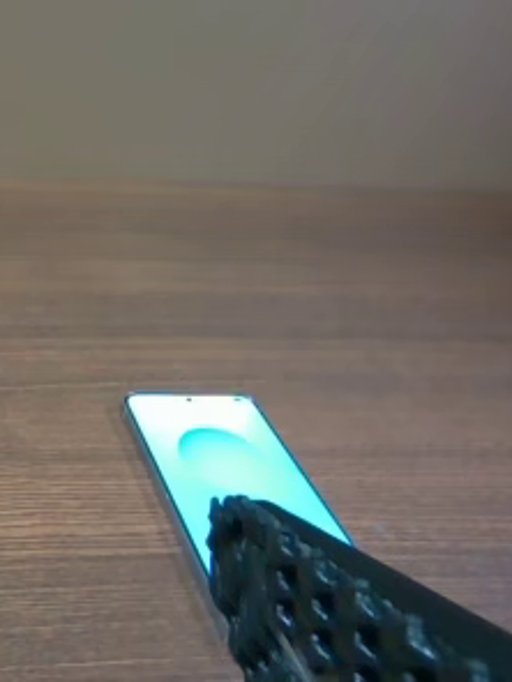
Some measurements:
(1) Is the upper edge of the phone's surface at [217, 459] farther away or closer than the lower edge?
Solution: Farther away.
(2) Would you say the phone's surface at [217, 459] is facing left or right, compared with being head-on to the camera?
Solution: Right.
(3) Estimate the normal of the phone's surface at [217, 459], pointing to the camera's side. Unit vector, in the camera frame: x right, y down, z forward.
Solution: x=0.28, y=-0.80, z=-0.53
